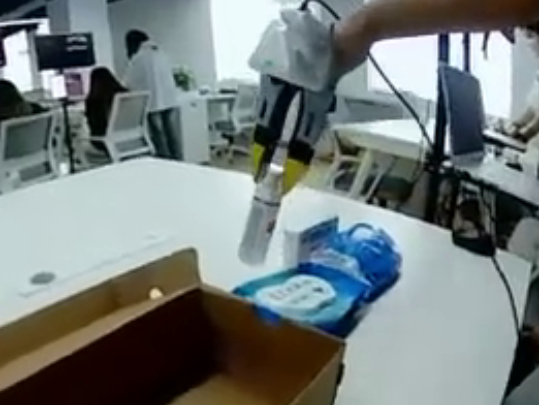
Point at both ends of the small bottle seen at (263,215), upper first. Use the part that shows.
(275,166) and (249,264)
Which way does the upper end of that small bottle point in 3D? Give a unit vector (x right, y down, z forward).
x=0.27, y=-0.93, z=-0.26
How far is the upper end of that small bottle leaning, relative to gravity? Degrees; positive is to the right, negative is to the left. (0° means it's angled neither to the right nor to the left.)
13
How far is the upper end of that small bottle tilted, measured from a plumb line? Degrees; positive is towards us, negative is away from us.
-2
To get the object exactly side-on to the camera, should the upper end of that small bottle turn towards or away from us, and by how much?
Turn it 17 degrees away from us
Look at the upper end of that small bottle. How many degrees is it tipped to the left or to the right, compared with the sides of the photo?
15 degrees right
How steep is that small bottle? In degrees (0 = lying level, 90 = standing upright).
77 degrees
